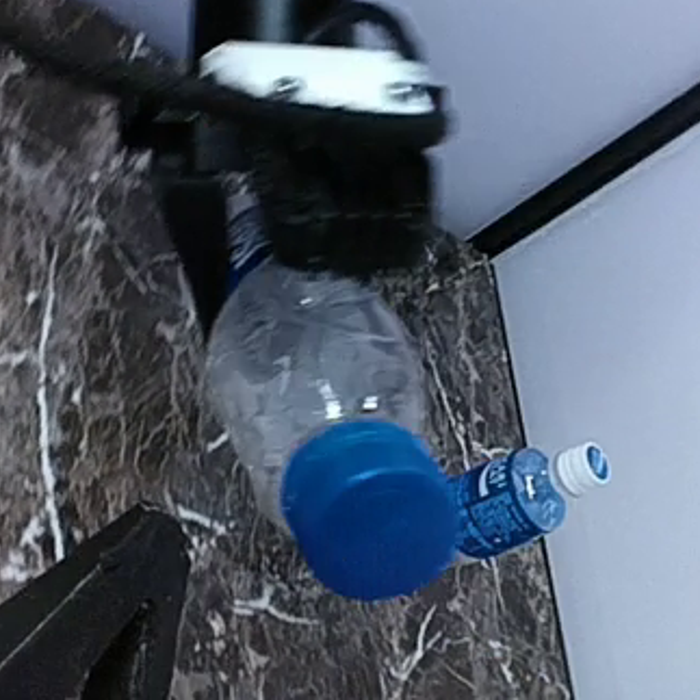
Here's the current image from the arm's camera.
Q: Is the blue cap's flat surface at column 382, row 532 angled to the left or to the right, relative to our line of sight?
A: to the right
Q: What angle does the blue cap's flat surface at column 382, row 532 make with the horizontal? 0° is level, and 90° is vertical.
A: 54°
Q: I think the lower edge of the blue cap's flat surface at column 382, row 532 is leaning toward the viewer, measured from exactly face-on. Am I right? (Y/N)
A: N
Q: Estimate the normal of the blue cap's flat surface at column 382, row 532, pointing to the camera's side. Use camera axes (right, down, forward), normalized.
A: (0.29, 0.38, -0.88)
